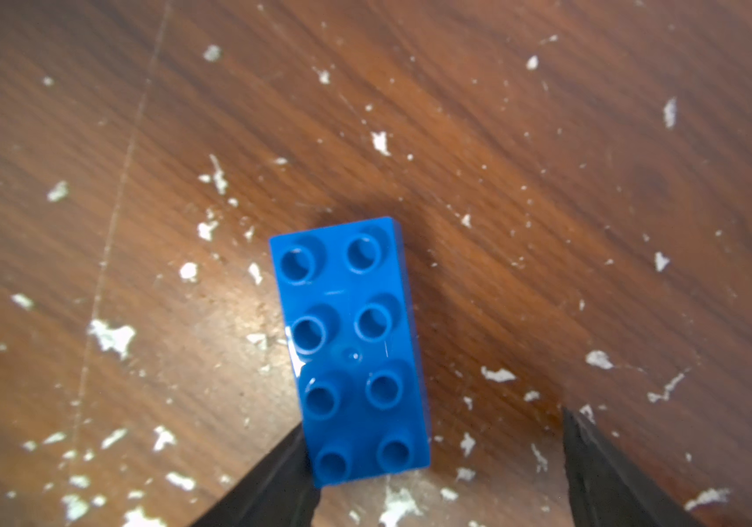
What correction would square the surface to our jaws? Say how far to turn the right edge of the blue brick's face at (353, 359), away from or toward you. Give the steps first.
Normal (right, down, forward): x=-0.14, y=0.03, z=-0.99
Line between the fingertips: x=0.98, y=0.01, z=-0.20
Result: Turn it 4° toward me.
